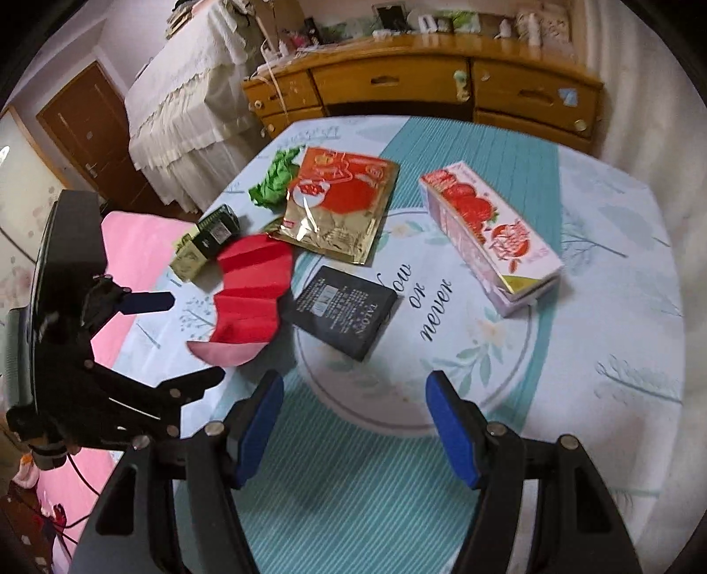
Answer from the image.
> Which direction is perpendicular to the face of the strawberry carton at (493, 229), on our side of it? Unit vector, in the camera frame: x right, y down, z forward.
[-0.32, -0.45, -0.83]
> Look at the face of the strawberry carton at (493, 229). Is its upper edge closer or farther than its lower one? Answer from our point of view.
Farther
